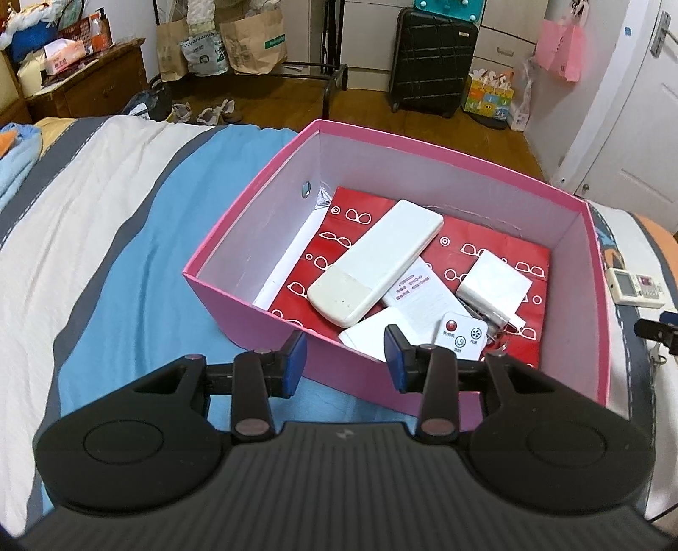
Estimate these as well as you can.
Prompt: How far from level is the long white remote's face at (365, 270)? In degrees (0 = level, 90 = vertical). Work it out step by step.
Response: Normal (right, down, forward): x=-0.10, y=-0.54, z=-0.84
Up: x=0.08, y=-0.56, z=-0.83
Result: 10°

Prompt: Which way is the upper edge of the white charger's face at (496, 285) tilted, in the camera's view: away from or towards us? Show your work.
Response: Normal (right, down, forward): x=-0.15, y=-0.43, z=-0.89
Result: Away

